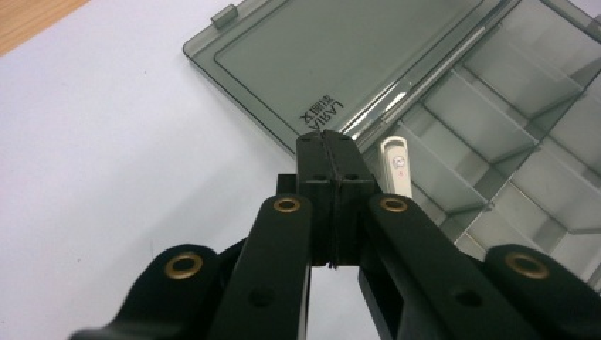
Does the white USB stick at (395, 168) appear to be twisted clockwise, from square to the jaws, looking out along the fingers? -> No
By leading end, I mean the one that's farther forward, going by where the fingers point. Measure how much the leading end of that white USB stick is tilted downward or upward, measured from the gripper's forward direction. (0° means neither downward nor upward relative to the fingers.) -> Up by 72 deg
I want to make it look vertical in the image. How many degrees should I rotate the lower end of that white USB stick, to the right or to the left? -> Turn it left by 8 deg
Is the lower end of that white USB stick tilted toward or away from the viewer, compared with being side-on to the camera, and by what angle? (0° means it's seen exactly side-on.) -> Away by 3 deg
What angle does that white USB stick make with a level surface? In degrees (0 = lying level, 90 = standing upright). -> 16 deg
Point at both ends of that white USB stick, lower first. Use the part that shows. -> (400, 198) and (391, 137)
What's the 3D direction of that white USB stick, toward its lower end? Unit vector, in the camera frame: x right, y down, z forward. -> x=0.14, y=0.99, z=0.01
